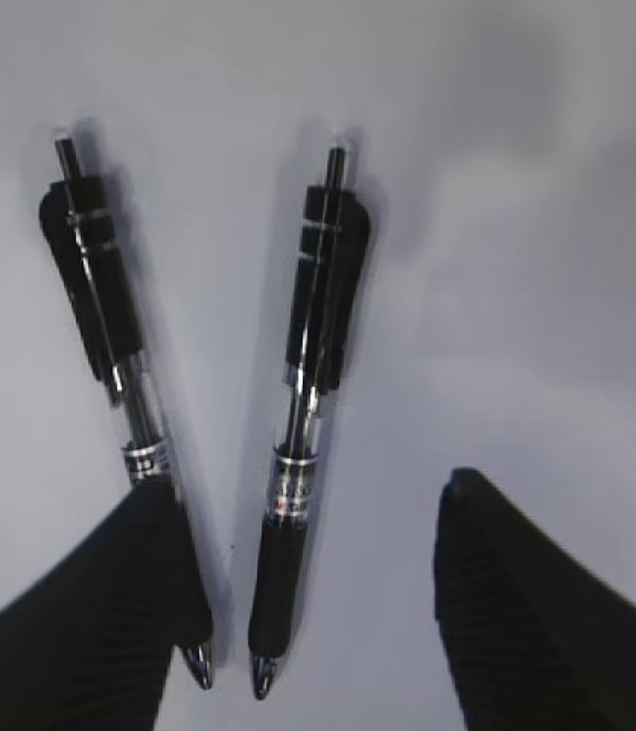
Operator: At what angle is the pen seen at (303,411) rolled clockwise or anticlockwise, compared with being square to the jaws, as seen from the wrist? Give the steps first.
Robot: Ends: upper (346,148); lower (256,698)
Axis, lower to upper (right, down, forward): x=0.16, y=-0.95, z=-0.28
Fingers: x=-0.04, y=-0.45, z=0.89
Result: clockwise by 9 degrees
